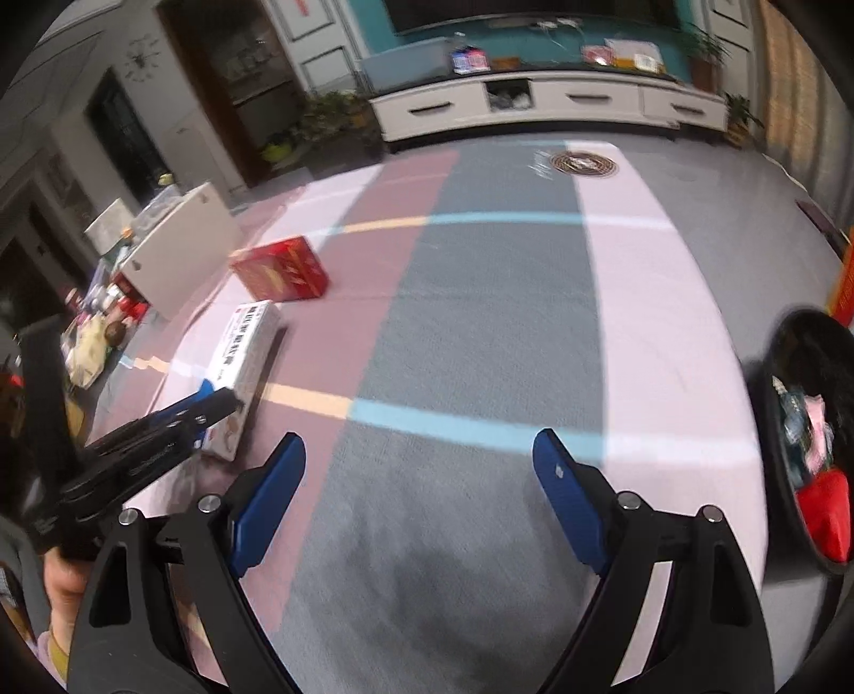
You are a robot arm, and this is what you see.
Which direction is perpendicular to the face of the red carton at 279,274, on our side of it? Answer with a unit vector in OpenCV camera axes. [-0.21, 0.76, -0.61]
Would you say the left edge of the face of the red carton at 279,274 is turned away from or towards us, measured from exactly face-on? Away.
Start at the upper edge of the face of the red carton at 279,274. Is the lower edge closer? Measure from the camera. No.
